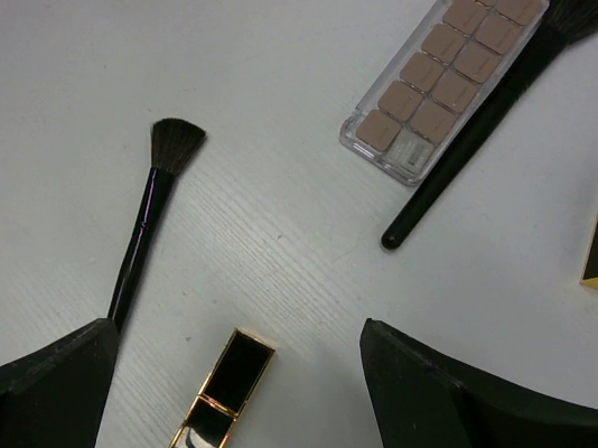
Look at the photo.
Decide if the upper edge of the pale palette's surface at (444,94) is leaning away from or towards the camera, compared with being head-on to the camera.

away from the camera

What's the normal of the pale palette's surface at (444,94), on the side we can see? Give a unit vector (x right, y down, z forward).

[0.04, -0.26, -0.97]

